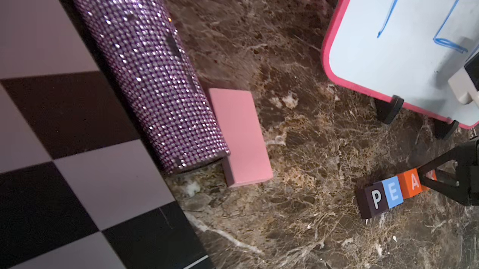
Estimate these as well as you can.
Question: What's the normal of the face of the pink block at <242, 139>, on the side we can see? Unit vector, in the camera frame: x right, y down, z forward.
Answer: [0.34, -0.34, -0.88]

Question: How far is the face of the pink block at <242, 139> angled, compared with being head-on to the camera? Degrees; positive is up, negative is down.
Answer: 20

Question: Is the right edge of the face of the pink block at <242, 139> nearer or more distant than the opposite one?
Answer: more distant

